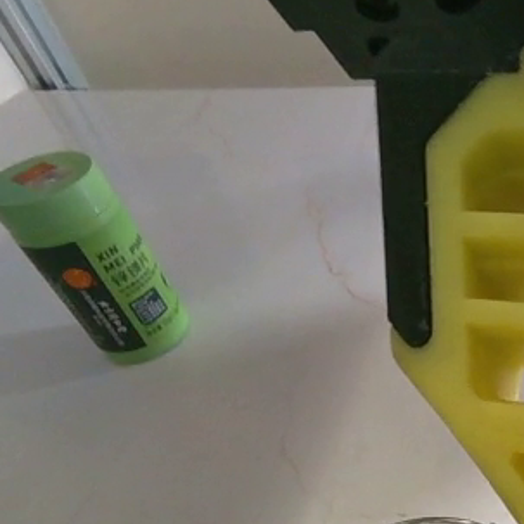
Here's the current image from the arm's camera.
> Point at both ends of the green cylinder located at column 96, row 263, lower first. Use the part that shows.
column 157, row 355 and column 26, row 160
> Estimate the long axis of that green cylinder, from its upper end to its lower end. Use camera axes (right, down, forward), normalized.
(0.32, 0.79, 0.52)
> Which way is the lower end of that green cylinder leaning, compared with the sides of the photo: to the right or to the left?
To the right
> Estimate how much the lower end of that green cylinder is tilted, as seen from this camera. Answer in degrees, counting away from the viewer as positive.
27
